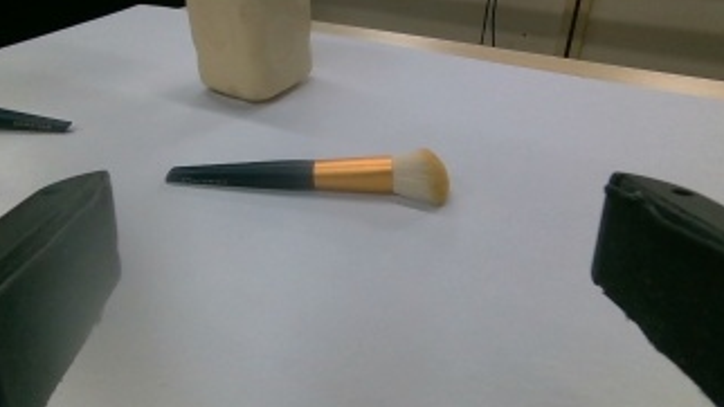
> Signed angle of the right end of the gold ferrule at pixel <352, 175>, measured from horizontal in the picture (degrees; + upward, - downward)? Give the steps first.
Ends: right <392, 175>; left <313, 175>
Result: 0
